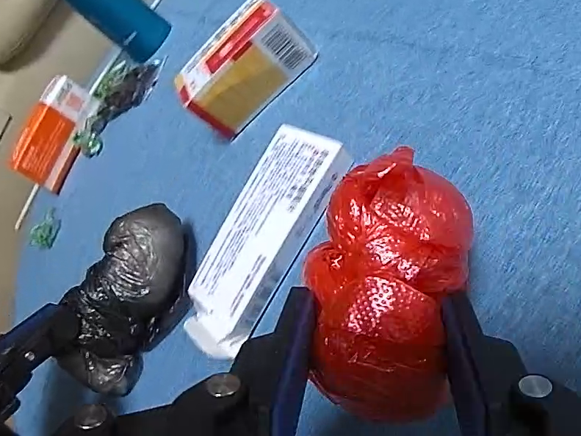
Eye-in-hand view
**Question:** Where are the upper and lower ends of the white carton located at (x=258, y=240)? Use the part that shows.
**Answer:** (x=321, y=132) and (x=200, y=350)

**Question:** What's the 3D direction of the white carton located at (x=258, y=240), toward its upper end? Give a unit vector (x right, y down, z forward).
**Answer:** x=0.49, y=-0.87, z=0.07

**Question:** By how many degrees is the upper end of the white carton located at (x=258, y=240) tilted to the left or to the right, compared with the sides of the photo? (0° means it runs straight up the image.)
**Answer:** Right by 29°

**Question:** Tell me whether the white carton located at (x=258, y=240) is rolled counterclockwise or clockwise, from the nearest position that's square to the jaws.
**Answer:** CW

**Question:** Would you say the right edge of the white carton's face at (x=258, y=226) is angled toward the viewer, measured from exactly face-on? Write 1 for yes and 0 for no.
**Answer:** 1

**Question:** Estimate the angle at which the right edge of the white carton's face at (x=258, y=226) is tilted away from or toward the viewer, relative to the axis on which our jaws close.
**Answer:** Toward by 27°

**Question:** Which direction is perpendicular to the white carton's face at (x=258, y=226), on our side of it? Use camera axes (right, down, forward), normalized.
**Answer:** x=-0.59, y=-0.40, z=-0.70

